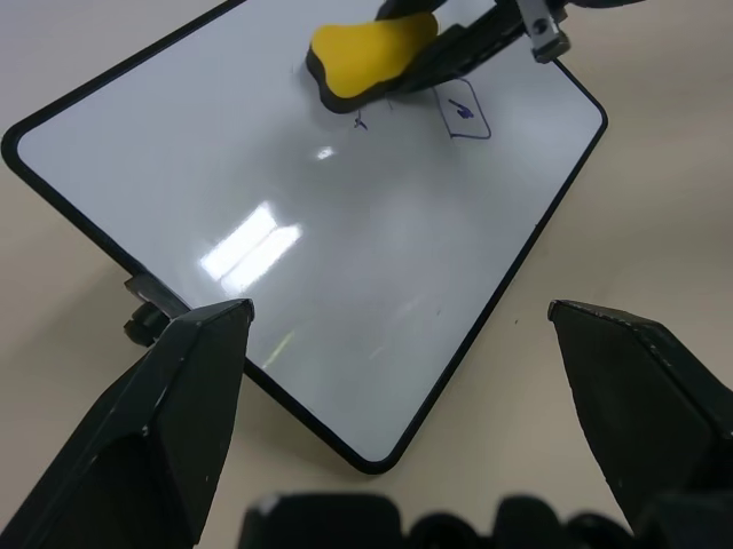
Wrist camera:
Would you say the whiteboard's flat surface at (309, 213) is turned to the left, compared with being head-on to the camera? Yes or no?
no

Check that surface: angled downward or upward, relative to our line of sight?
up

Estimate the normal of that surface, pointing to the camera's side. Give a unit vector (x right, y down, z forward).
(0.38, -0.25, -0.89)

